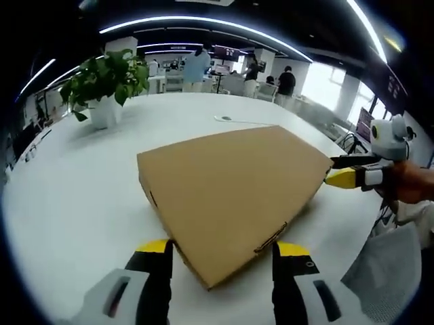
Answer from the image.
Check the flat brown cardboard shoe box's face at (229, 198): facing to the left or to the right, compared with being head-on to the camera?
to the right
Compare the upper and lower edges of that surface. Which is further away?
the upper edge
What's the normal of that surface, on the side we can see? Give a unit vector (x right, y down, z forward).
x=0.15, y=-0.77, z=-0.61
